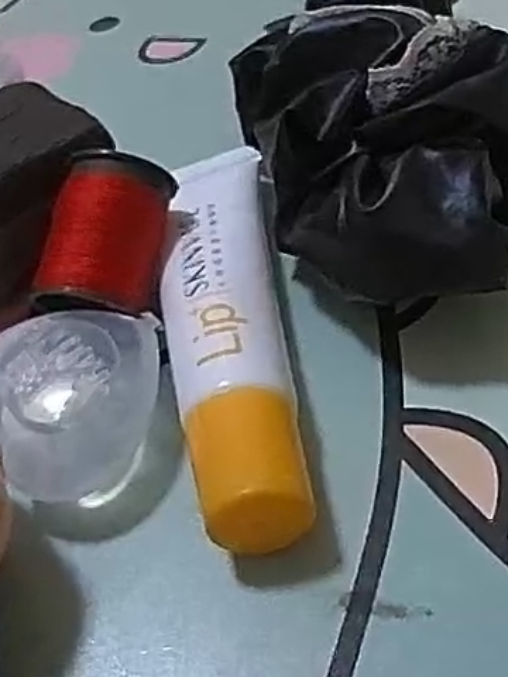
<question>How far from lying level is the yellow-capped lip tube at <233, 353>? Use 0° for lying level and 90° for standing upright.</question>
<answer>2 degrees</answer>
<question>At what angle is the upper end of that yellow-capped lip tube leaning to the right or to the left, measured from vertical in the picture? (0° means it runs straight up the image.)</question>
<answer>7 degrees left</answer>
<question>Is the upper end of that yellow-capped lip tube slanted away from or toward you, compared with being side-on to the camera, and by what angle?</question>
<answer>47 degrees away</answer>
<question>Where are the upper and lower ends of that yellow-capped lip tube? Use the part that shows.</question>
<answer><211, 150> and <259, 556></answer>
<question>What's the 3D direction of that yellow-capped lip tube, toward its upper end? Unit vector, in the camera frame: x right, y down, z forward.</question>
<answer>(-0.10, -0.70, 0.70)</answer>
